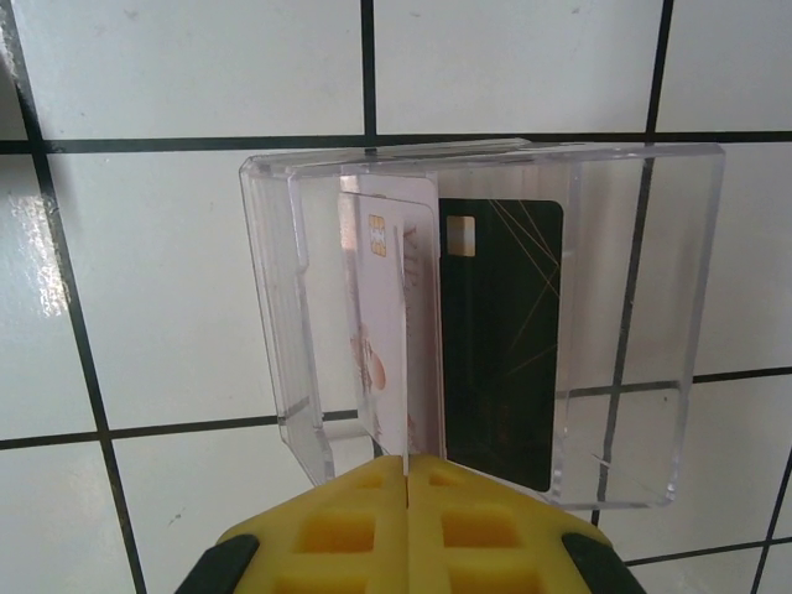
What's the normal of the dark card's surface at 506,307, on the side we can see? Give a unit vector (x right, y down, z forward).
x=-0.52, y=0.31, z=-0.80
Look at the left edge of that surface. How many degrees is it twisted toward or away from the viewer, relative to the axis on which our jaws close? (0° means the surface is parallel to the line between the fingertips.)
away by 31°
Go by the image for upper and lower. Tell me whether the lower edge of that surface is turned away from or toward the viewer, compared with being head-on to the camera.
away
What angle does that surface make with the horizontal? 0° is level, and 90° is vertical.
40°
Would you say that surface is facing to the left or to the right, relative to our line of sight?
left
